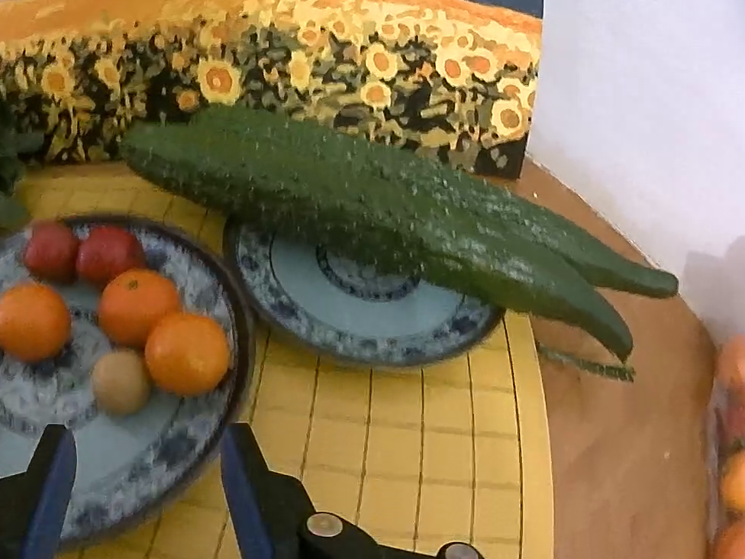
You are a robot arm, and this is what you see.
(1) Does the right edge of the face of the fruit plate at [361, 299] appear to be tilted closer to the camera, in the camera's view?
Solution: No.
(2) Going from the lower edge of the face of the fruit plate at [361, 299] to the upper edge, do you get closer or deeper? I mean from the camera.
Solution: Deeper.
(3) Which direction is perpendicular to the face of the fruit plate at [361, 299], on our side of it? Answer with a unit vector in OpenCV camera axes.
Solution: x=0.17, y=-0.69, z=-0.70
